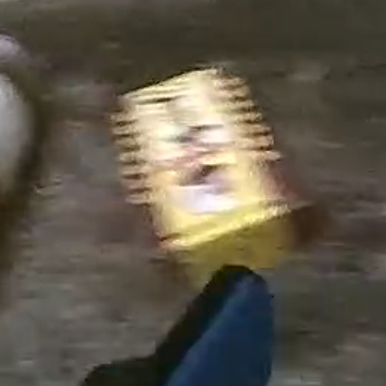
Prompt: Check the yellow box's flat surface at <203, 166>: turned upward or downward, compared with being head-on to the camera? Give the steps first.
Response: Normal (right, down, forward): x=-0.30, y=-0.78, z=-0.55
Result: Up

